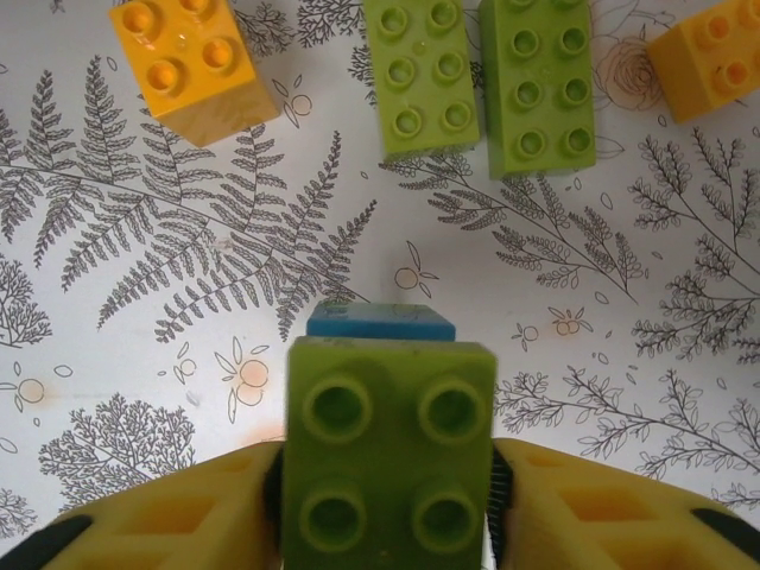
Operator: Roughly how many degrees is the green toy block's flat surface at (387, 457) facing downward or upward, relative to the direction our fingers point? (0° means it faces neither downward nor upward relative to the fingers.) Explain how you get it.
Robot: Normal (right, down, forward): [0.02, 0.02, -1.00]
Fingers: [0.00, -0.42, 0.91]
Result: up by 24°
